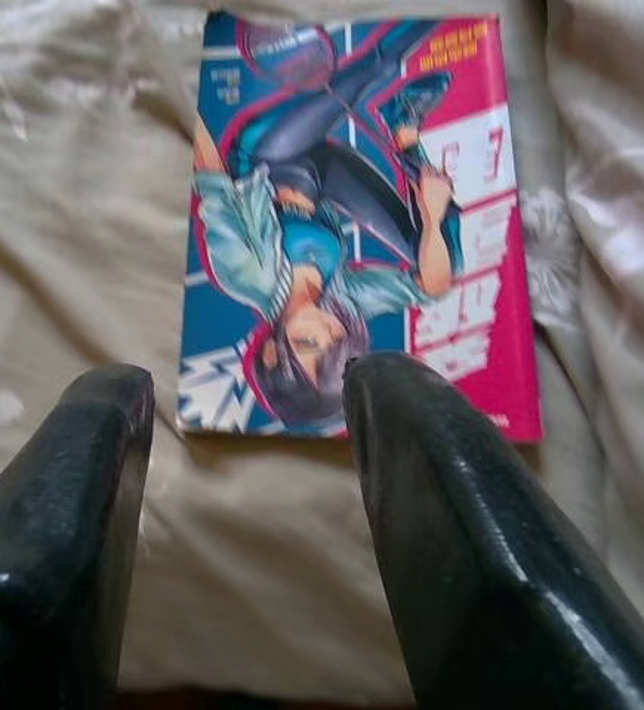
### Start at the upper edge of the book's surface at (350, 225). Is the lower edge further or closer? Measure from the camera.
closer

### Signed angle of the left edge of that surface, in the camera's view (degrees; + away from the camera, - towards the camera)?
-8

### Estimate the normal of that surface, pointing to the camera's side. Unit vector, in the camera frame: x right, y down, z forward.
[0.09, -0.27, -0.96]

